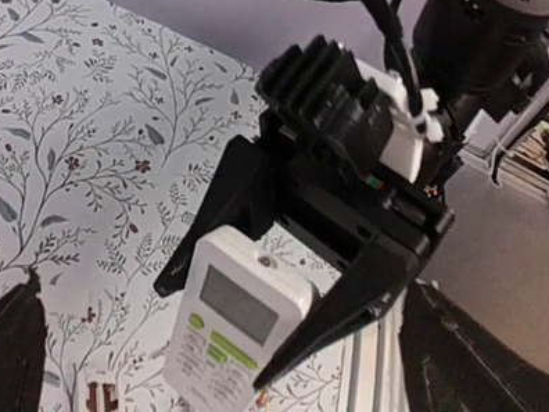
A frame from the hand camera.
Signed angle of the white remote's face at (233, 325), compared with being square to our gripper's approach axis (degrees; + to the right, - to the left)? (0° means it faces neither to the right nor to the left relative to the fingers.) -37
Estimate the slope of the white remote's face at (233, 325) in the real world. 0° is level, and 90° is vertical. 85°
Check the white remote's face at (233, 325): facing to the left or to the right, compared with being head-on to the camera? left
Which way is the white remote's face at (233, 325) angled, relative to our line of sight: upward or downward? down
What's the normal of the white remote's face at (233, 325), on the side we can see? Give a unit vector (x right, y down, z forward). (-0.52, 0.41, -0.75)
